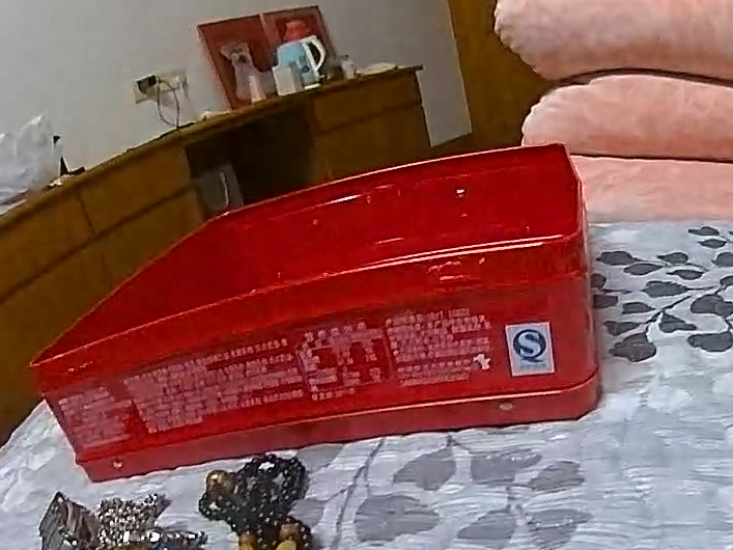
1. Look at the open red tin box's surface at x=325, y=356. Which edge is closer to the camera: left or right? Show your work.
Normal (right, down, forward): [-0.24, 0.34, -0.91]
Result: Right
